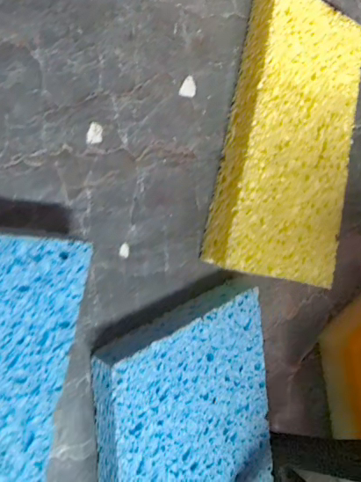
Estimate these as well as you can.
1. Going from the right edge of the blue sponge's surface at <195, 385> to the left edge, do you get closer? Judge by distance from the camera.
yes
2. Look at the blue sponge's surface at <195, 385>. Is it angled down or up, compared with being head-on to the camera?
down
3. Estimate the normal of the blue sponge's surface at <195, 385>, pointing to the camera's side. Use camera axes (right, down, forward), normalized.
[0.64, 0.21, -0.74]
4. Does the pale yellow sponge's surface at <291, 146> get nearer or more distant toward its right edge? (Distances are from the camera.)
more distant
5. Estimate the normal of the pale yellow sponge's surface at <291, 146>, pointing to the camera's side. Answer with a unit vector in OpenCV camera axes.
[0.64, 0.21, -0.74]
